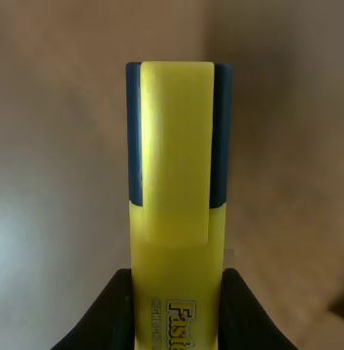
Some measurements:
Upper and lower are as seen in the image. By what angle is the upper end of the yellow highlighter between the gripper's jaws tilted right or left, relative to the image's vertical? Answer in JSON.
{"direction": "left", "degrees": 2}

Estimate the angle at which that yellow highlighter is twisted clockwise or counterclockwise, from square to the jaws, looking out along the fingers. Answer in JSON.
{"direction": "counterclockwise", "degrees": 3}

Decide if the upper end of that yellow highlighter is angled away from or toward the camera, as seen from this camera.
toward

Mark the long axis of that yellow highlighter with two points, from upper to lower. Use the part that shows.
169,61 and 180,349

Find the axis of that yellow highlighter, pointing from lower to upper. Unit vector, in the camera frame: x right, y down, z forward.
(-0.04, -0.97, -0.24)

